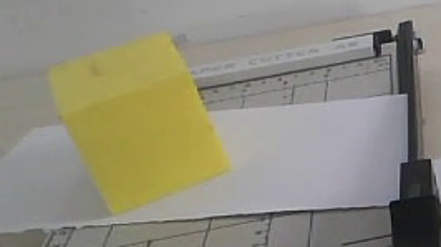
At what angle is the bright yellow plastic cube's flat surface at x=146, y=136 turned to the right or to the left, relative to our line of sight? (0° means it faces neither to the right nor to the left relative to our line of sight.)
11° right
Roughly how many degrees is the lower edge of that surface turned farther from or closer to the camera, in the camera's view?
23° farther
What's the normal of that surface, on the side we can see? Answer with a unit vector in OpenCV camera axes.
x=0.24, y=0.37, z=-0.90
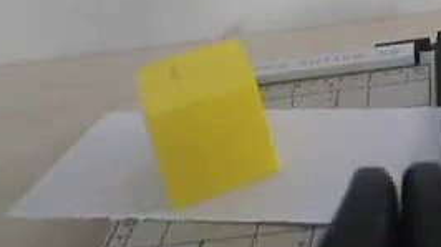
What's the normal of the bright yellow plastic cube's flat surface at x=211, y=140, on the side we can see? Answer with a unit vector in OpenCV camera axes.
x=0.21, y=0.44, z=-0.87
